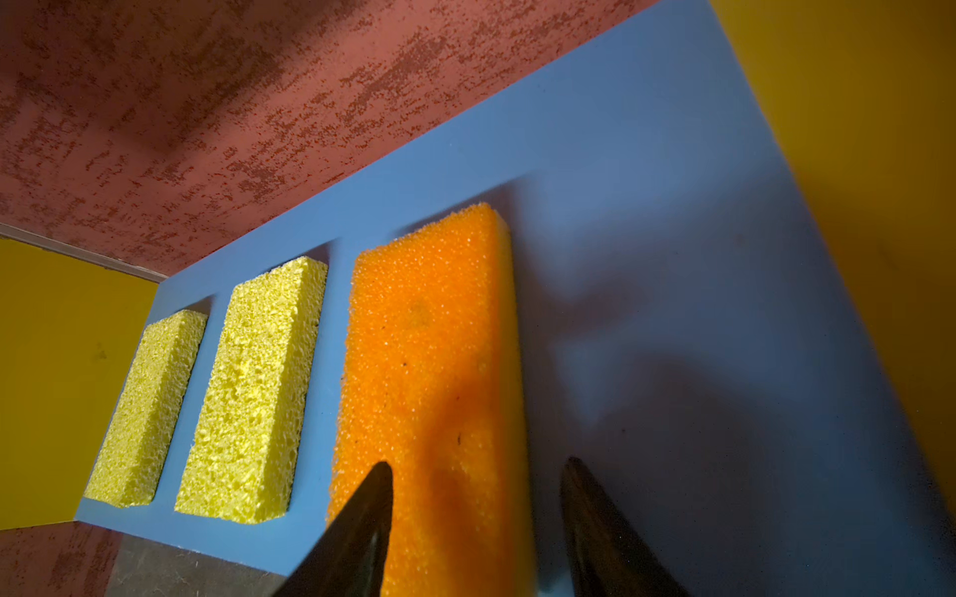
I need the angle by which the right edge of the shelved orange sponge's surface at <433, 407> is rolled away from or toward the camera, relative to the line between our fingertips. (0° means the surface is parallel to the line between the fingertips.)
32 deg toward the camera

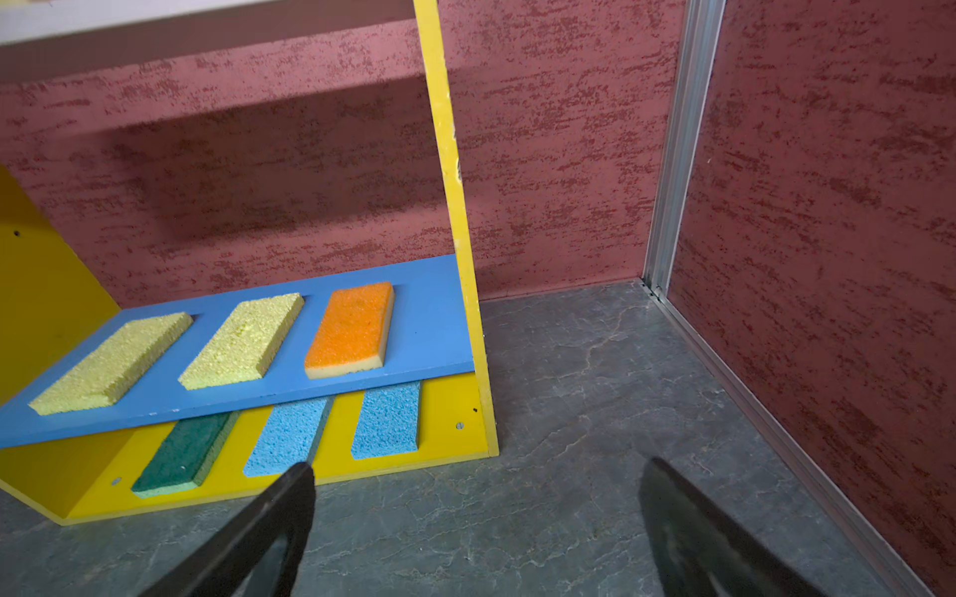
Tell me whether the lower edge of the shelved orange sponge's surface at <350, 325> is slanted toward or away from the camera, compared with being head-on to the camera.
toward the camera

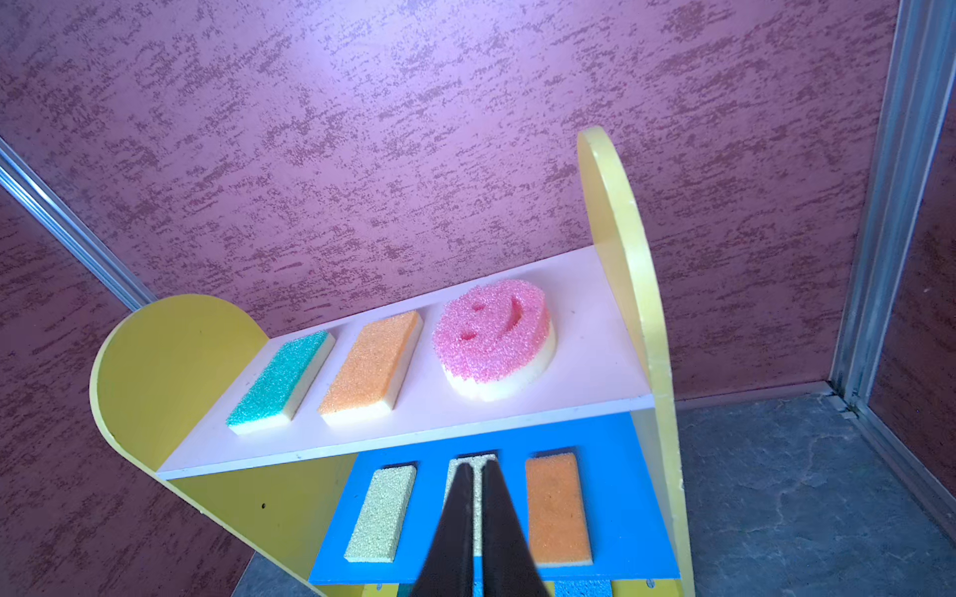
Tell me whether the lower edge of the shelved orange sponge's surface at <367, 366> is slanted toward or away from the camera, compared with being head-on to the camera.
toward the camera

